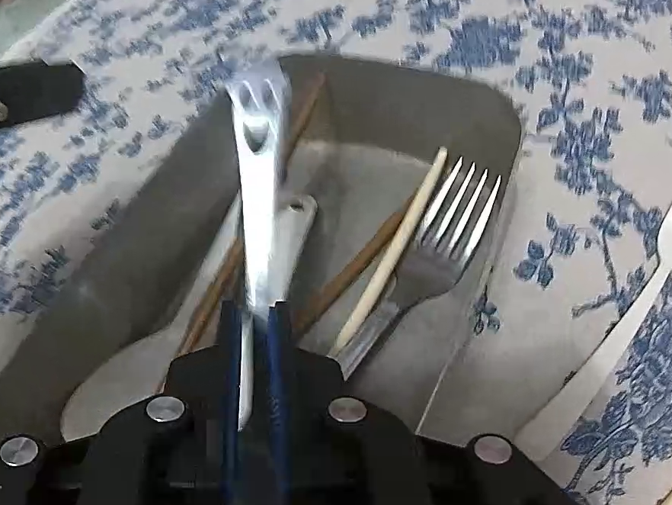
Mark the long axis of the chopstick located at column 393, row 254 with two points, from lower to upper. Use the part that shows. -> column 335, row 357 and column 445, row 148
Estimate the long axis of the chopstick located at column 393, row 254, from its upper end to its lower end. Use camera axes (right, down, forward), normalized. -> x=-0.47, y=0.77, z=-0.44
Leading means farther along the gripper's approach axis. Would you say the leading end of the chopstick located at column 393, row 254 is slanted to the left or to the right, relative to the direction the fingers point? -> Right.
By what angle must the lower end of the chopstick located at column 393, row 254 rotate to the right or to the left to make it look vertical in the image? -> Turn it 28° right.
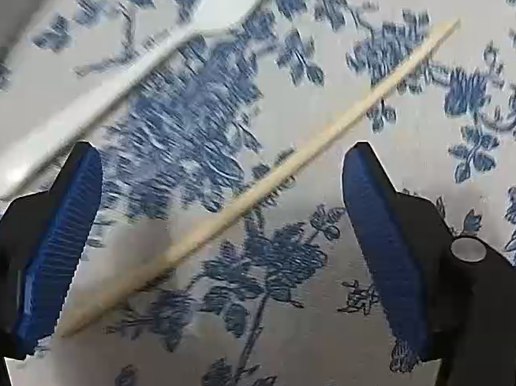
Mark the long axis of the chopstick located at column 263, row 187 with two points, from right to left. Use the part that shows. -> column 457, row 18 and column 54, row 332
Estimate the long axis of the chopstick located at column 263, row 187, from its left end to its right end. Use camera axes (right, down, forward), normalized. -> x=0.76, y=-0.60, z=0.23
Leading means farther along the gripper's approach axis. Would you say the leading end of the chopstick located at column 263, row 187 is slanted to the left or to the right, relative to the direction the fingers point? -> Right.
